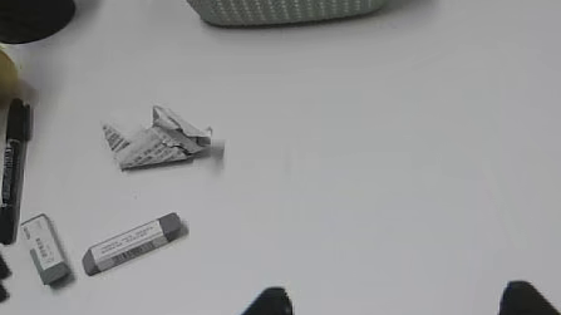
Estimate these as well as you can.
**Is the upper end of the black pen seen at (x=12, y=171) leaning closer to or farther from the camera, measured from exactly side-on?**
Farther

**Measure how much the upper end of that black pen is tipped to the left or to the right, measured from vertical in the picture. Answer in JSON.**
{"direction": "right", "degrees": 6}

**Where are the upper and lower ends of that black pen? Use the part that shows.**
(x=20, y=99) and (x=5, y=244)

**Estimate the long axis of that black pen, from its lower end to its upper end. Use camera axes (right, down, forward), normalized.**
x=-0.15, y=-0.73, z=0.67

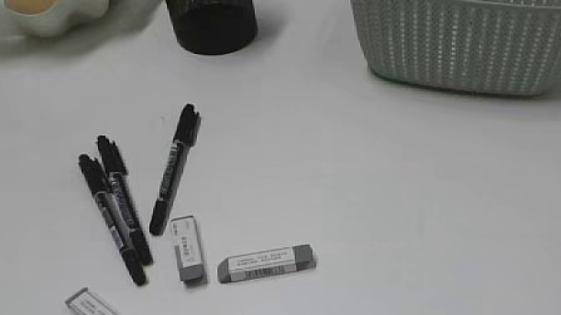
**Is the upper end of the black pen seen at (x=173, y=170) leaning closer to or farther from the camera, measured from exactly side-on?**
Farther

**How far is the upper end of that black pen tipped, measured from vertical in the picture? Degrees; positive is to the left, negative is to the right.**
-17

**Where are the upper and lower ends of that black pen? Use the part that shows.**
(x=193, y=105) and (x=153, y=235)

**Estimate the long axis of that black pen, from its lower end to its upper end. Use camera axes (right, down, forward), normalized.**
x=0.13, y=-0.68, z=0.72

